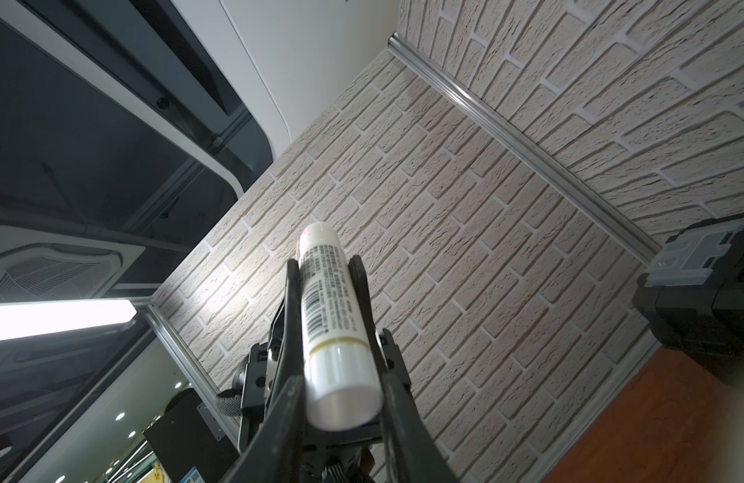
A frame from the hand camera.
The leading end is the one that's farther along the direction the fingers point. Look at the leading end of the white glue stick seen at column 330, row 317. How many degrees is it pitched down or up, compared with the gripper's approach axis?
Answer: 7 degrees up.
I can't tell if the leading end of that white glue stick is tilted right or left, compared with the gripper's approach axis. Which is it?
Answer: Left.
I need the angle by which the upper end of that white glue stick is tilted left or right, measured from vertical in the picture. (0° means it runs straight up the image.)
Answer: 8 degrees left.
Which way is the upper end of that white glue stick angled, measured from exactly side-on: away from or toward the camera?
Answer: Away from the camera.
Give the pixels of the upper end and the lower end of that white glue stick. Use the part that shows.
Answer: column 316, row 222 and column 347, row 429
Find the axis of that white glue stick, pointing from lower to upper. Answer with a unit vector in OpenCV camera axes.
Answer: (-0.25, -0.56, 0.79)
